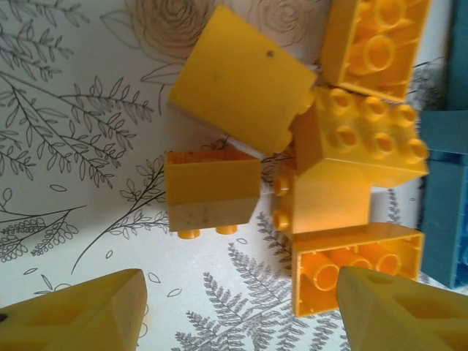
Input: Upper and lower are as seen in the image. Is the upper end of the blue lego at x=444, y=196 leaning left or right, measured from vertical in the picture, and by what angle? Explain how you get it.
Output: Ends: upper x=445, y=109; lower x=442, y=285
Result: right by 1°
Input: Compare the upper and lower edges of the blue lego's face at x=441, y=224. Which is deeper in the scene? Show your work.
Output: Normal (right, down, forward): x=-0.96, y=0.10, z=-0.26
Result: the lower edge
